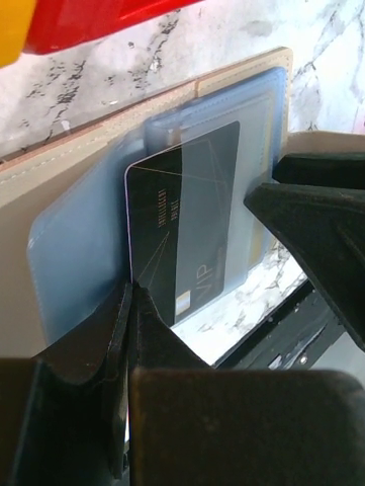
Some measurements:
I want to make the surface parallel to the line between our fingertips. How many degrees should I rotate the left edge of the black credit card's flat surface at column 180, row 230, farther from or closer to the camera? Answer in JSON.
{"turn": "farther", "degrees": 42}
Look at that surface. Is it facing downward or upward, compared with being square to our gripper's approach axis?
Up
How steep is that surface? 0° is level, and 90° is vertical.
1 degree
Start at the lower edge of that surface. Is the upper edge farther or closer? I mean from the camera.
Closer
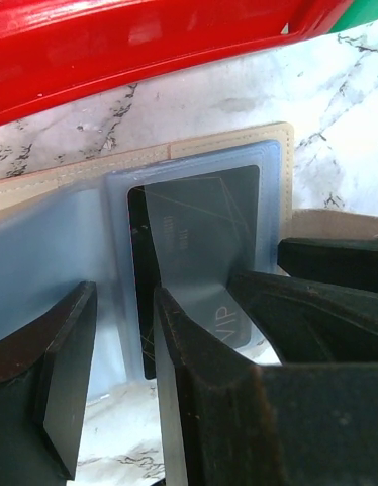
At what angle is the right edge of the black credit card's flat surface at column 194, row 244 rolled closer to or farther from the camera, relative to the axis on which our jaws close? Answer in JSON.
{"direction": "farther", "degrees": 22}
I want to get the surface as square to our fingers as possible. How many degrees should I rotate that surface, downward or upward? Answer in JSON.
{"turn": "down", "degrees": 29}
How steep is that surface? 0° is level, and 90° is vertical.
2 degrees
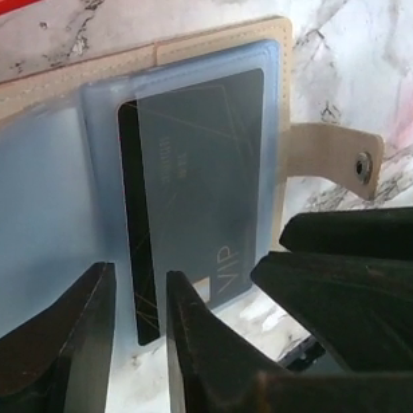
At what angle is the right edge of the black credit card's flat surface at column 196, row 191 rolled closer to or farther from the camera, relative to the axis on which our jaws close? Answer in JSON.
{"direction": "farther", "degrees": 35}
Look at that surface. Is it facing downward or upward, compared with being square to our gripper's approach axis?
Up
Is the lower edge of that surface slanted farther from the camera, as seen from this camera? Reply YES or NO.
YES
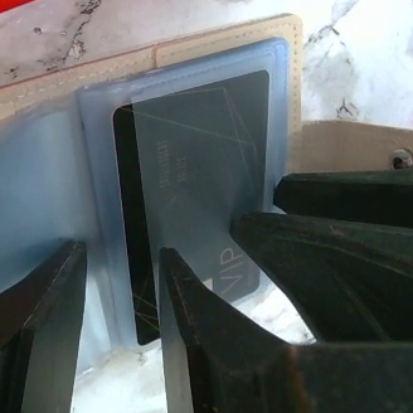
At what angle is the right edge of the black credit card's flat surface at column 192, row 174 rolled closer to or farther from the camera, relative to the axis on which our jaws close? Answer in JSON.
{"direction": "farther", "degrees": 29}
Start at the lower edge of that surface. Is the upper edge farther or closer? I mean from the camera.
Closer
